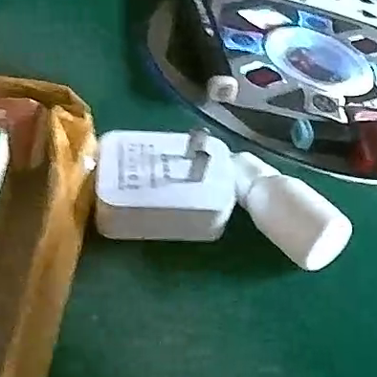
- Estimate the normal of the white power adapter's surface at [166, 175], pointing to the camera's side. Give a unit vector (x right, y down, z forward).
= [0.18, -0.64, -0.75]
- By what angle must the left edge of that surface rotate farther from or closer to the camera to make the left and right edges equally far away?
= Turn it 11° farther from the camera
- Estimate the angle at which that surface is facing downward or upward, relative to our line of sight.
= 42° up
